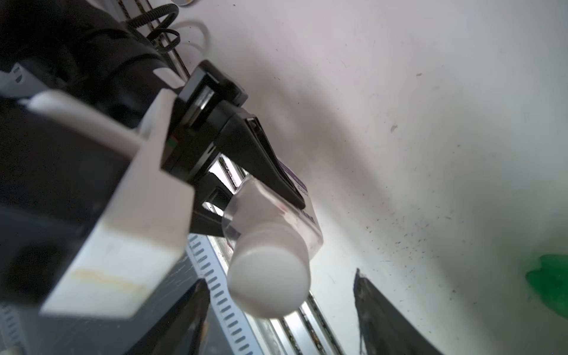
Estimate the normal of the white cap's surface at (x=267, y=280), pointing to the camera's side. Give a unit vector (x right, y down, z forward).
[-0.03, 0.23, -0.97]
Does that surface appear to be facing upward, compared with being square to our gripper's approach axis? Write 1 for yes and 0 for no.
1
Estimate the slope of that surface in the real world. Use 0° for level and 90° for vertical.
19 deg
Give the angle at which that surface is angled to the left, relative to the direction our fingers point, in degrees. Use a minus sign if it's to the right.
2
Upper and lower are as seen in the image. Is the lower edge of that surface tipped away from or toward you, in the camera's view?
away
